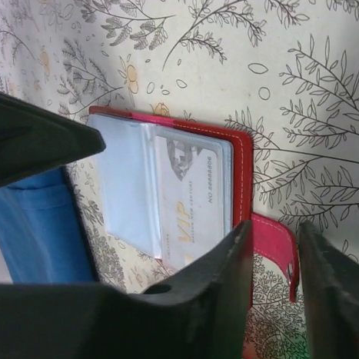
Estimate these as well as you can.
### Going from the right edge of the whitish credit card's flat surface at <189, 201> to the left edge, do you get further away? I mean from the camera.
Yes.

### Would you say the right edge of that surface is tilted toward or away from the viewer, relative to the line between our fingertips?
Toward.

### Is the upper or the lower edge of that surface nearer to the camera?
Upper.

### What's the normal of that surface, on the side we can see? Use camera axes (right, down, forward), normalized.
(-0.80, 0.24, -0.55)

